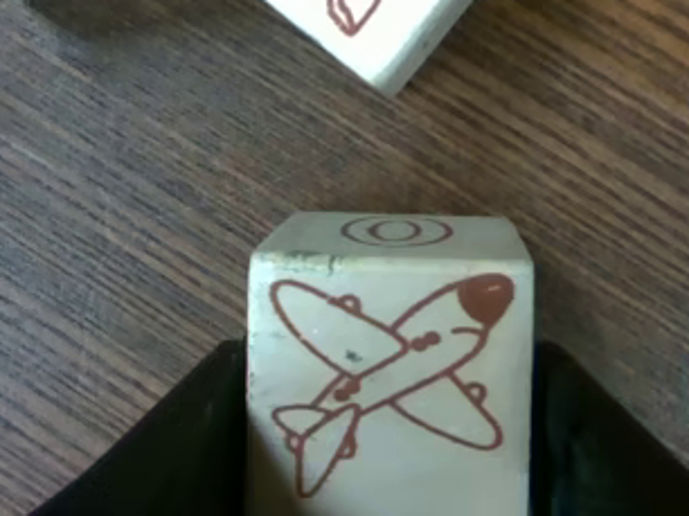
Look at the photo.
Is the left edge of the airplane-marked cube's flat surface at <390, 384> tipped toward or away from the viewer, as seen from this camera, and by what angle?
2° away from the viewer
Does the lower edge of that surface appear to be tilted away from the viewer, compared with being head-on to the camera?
Yes
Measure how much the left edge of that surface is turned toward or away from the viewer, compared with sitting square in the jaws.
1° away from the viewer
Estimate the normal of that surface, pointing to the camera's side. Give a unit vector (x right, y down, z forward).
(-0.09, 0.20, -0.98)
